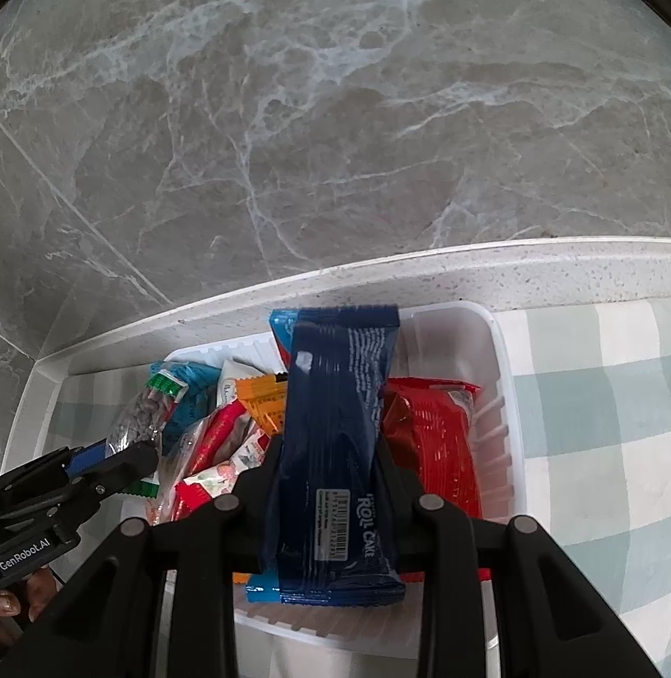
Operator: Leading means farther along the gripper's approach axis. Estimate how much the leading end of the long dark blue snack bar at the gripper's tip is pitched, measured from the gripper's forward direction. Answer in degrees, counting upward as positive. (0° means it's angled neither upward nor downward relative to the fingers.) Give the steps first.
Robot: Ends: upper x=340, y=303; lower x=324, y=605
Axis, lower to upper (right, down, forward): [0.04, -0.89, 0.45]
Fingers: [-0.04, -0.21, 0.98]
Result: 51
